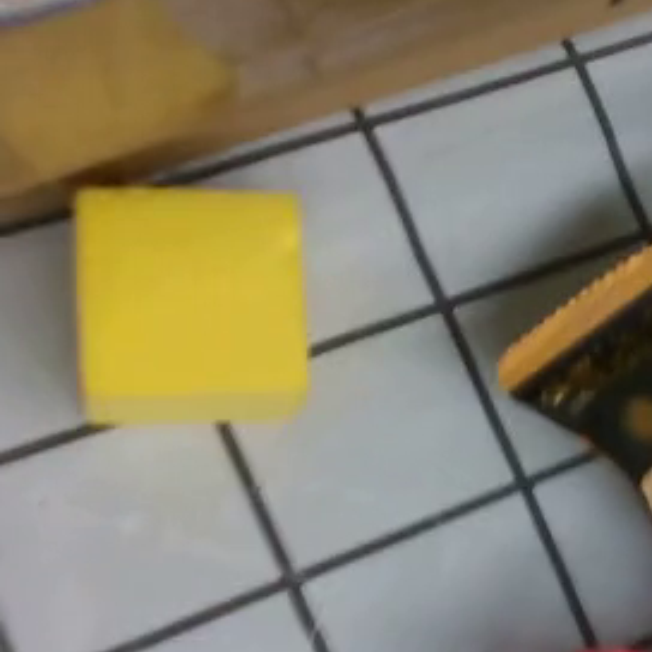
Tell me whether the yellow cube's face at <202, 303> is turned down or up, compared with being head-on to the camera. up
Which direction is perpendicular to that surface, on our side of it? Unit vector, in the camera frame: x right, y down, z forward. [0.07, -0.21, -0.98]
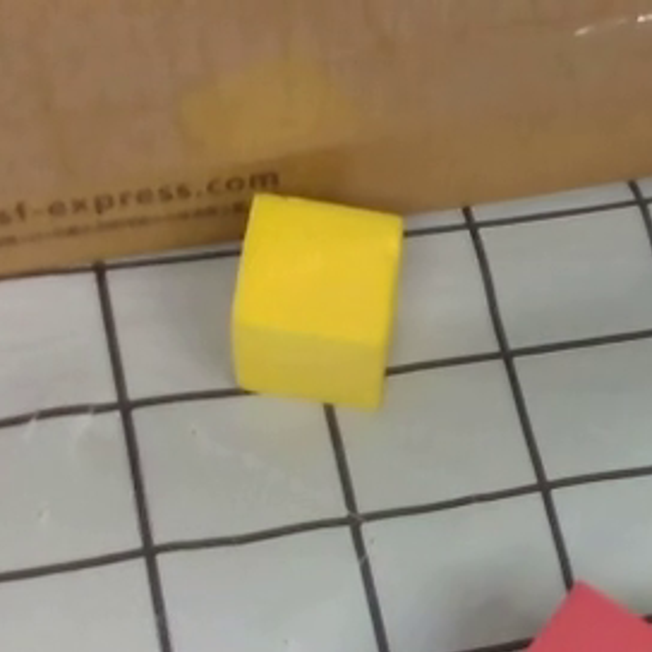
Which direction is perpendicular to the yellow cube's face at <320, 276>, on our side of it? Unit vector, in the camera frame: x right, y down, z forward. [-0.01, -0.48, -0.88]
